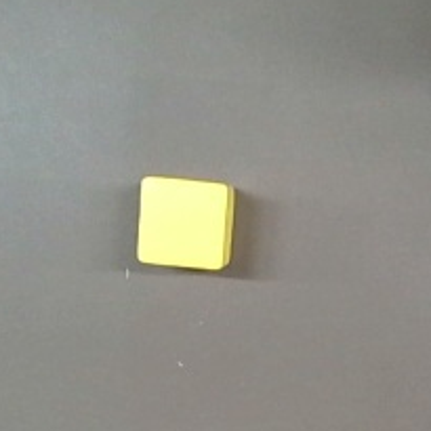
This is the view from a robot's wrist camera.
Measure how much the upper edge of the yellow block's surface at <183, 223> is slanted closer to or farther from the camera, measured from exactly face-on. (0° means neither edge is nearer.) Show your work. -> Normal (right, down, forward): x=-0.10, y=-0.01, z=-1.00
Result: 0°
